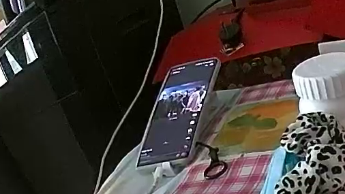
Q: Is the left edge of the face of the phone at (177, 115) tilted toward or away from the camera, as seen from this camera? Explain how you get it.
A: Normal (right, down, forward): [-0.45, -0.65, -0.61]
Result: away from the camera
